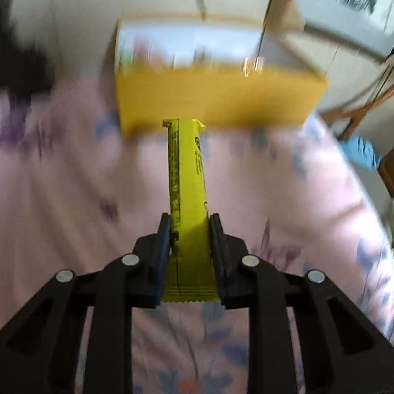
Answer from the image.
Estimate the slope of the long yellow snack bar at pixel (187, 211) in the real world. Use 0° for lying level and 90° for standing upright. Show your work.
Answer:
Ends: upper (181, 119); lower (194, 302)
Axis, lower to upper (right, down, forward): [-0.08, -0.85, 0.52]
Up: [0.15, -0.47, -0.87]
Result: 4°.
